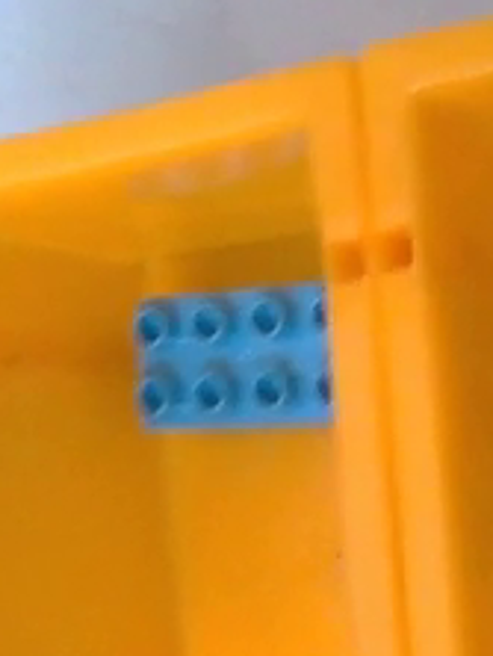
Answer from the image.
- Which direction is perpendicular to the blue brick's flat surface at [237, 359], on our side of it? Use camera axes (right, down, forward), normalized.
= x=-0.60, y=-0.02, z=-0.80
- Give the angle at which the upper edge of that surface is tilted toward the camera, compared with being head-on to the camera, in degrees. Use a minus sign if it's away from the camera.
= 0
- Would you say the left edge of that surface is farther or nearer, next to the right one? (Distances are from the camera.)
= Farther
